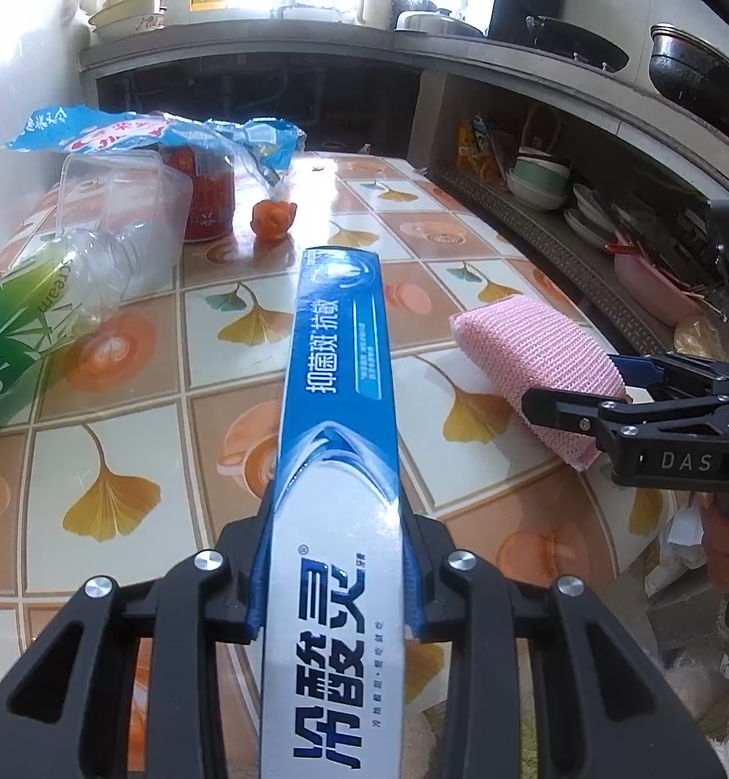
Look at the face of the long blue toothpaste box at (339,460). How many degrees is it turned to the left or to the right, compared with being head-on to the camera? Right by 5°.
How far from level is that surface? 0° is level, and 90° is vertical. 4°.
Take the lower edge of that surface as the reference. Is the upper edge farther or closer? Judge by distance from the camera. Farther.
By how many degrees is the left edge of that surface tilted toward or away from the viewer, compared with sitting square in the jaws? Toward by 2°.
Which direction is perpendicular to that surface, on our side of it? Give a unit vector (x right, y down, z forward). (0.13, -0.57, -0.81)
